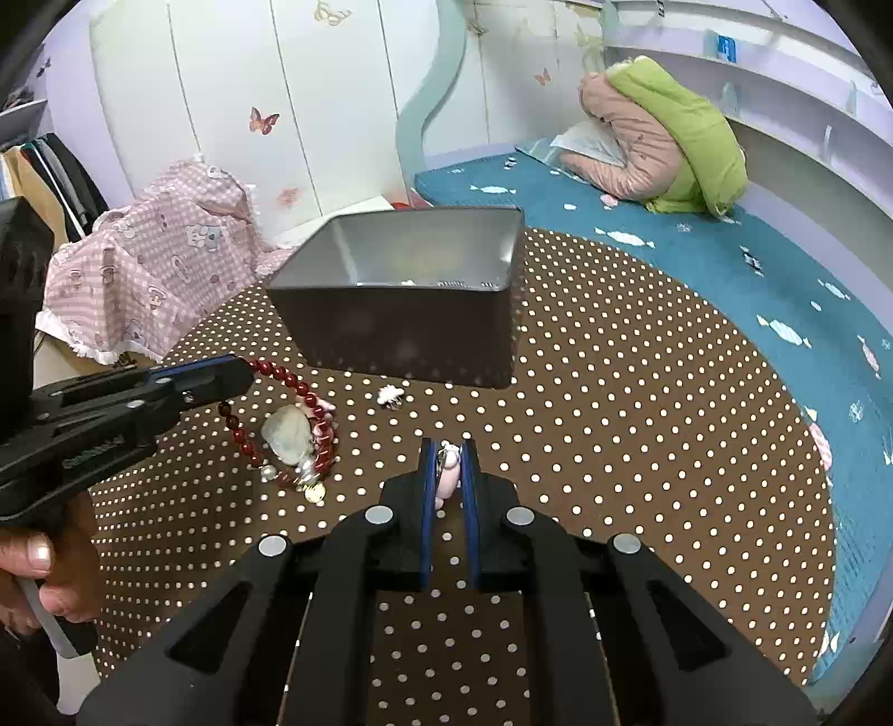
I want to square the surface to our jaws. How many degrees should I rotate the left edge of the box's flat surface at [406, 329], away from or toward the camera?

Turn it toward the camera by 14 deg

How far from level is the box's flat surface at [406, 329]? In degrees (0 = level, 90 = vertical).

90 deg

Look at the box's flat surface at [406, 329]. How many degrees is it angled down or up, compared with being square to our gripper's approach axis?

Down by 35 deg

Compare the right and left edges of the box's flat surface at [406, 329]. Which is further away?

The left edge

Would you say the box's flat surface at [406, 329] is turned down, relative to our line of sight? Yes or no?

Yes

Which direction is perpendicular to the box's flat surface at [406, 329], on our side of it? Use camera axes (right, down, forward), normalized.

x=-0.25, y=0.74, z=-0.62

